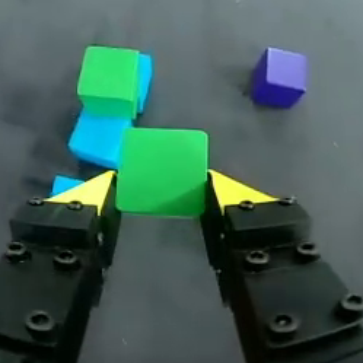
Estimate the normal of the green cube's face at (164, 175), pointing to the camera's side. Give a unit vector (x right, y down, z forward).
(0.06, -0.10, -0.99)
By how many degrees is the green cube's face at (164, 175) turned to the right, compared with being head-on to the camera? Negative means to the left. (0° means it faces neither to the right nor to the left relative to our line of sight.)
0
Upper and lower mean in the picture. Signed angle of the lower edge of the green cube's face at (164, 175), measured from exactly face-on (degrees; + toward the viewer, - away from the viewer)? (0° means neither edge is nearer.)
7
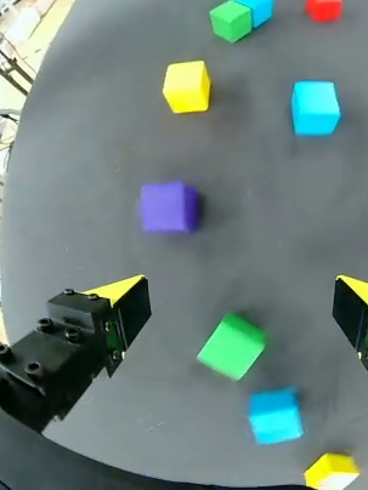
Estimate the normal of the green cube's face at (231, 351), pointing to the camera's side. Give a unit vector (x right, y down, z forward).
(-0.31, -0.05, -0.95)
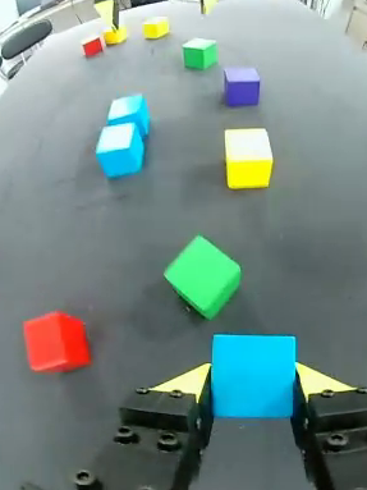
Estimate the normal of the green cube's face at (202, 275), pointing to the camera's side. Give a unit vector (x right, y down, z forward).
(-0.17, -0.41, -0.90)
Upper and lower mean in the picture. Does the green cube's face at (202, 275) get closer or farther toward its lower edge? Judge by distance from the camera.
closer
